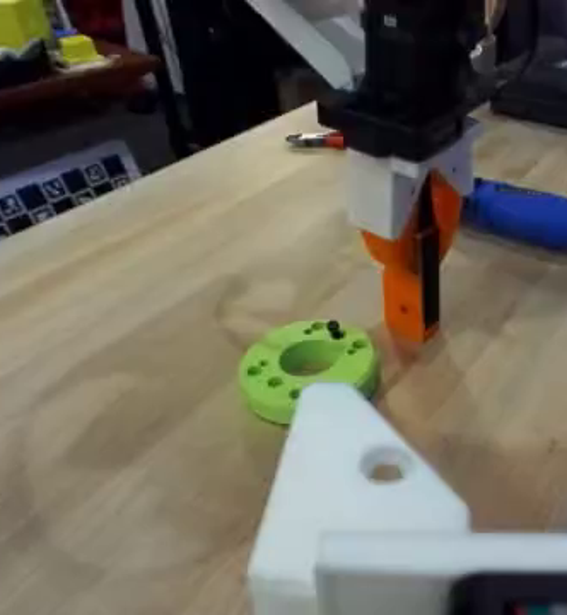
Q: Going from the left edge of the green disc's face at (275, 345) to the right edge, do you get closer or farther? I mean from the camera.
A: closer
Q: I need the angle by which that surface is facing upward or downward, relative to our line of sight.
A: 52 deg upward
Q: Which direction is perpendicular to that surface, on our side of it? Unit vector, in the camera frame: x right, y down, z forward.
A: x=-0.17, y=-0.81, z=-0.56
